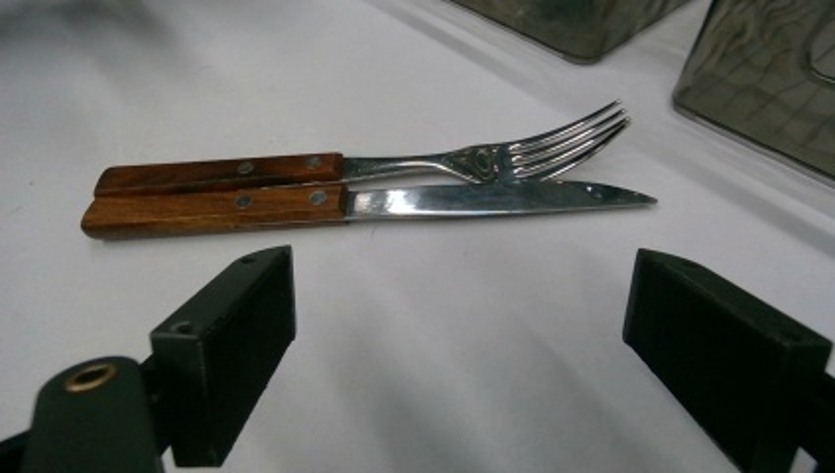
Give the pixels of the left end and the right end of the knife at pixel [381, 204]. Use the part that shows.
[80, 218] and [654, 192]
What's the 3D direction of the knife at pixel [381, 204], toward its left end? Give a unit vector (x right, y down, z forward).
[-1.00, 0.05, 0.01]
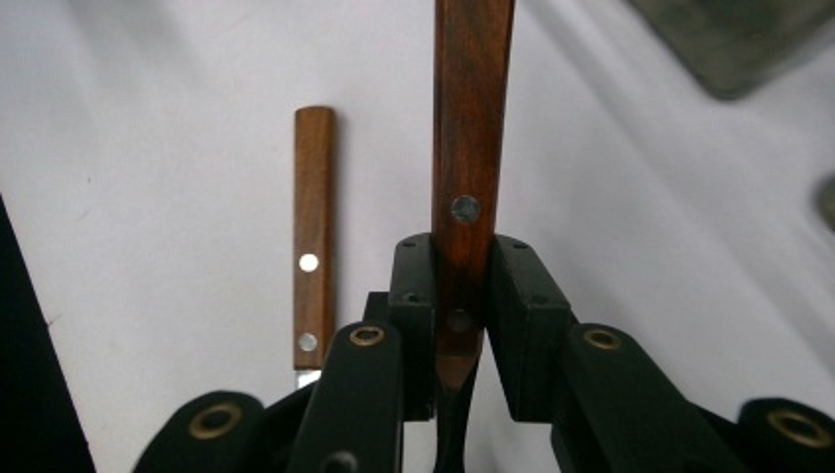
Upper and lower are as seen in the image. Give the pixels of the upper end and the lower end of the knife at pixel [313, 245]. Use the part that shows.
[316, 106] and [310, 386]
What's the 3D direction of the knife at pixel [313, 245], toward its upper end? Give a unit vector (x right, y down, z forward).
[-0.03, -0.98, 0.19]
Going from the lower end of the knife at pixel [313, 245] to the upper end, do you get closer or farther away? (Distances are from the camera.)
farther away
